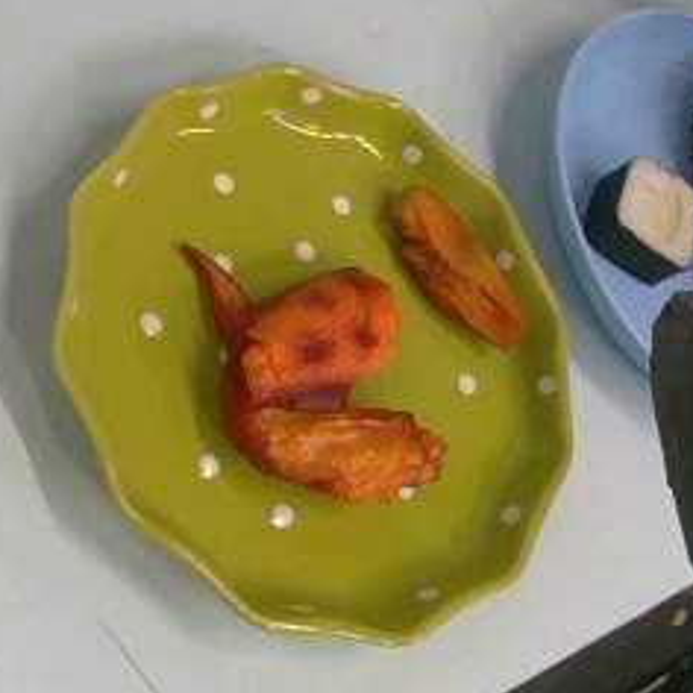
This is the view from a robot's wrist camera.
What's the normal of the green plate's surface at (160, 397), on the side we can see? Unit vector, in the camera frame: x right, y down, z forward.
x=0.50, y=-0.28, z=-0.82
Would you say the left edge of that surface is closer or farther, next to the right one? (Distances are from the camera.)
Closer
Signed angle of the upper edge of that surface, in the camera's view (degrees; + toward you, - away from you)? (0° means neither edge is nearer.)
-15
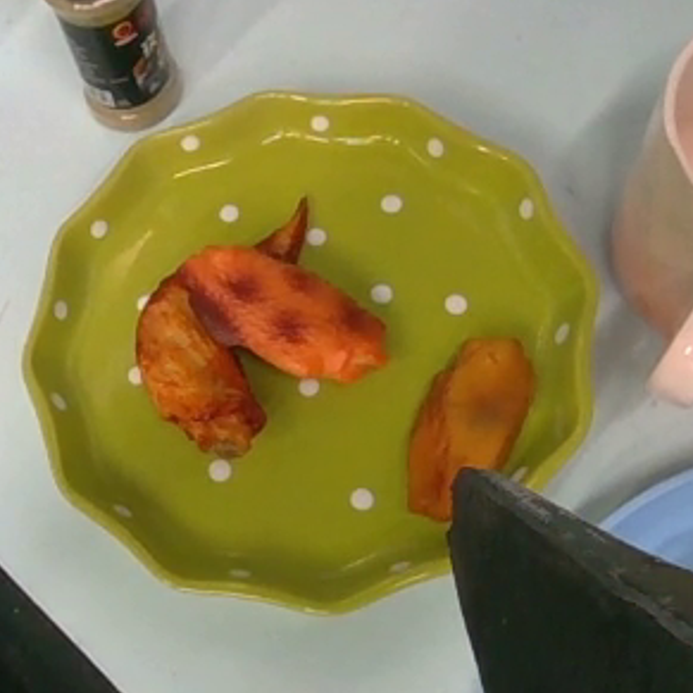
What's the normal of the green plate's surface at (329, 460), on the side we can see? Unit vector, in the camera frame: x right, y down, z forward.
x=-0.01, y=-0.39, z=-0.92
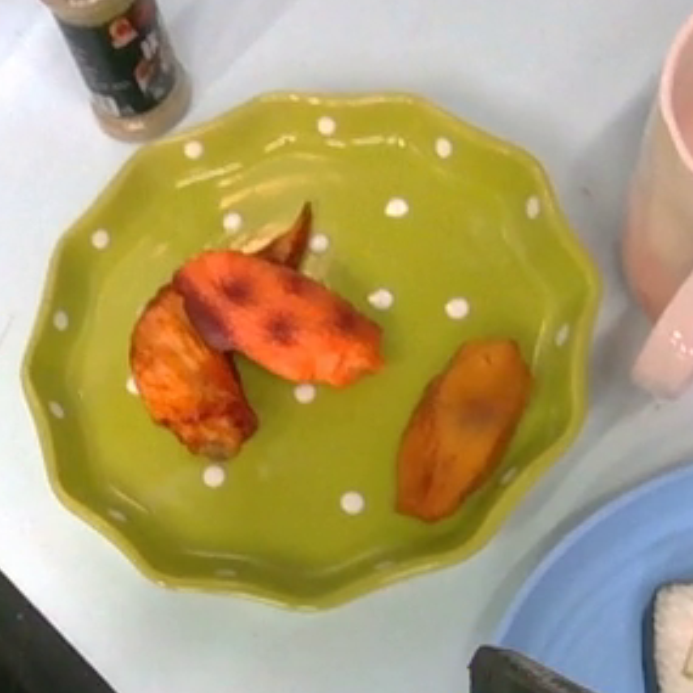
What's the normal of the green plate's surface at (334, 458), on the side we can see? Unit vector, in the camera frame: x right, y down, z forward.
x=-0.09, y=-0.45, z=-0.89
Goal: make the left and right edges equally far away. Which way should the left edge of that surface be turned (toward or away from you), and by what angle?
Turn it 6° toward me
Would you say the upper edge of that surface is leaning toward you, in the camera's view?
No
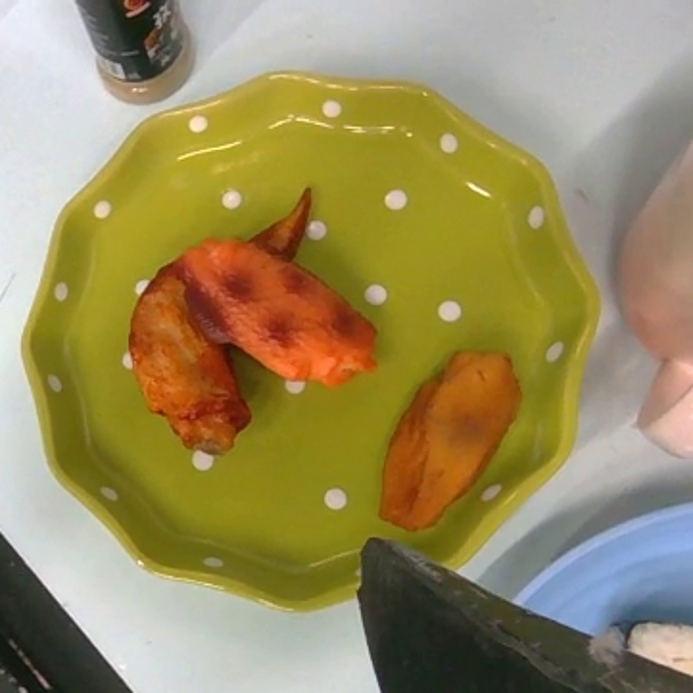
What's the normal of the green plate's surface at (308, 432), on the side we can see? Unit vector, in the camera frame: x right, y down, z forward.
x=0.03, y=-0.30, z=-0.95
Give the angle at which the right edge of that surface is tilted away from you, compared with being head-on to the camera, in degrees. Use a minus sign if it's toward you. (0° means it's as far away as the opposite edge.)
0
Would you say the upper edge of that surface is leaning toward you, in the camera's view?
No
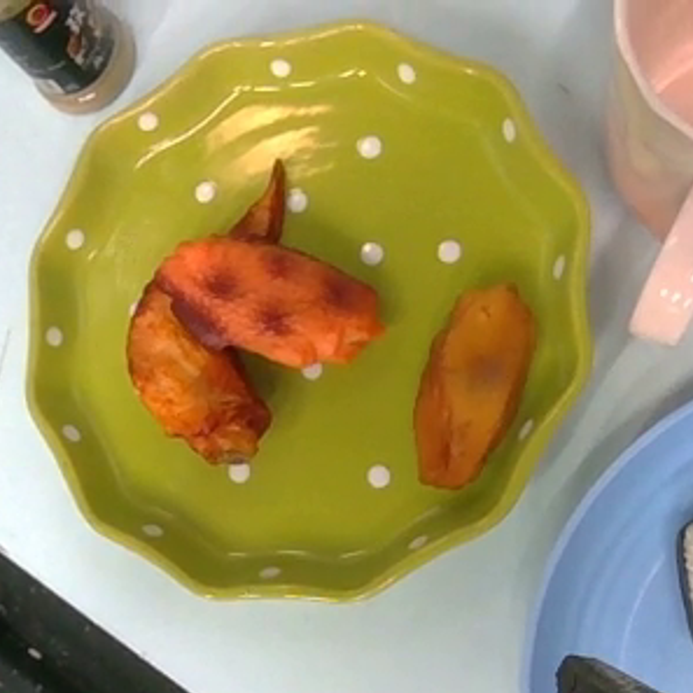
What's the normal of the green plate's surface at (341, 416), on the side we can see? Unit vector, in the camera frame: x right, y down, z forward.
x=-0.21, y=-0.24, z=-0.95
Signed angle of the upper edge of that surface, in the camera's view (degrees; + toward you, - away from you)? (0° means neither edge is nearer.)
-11
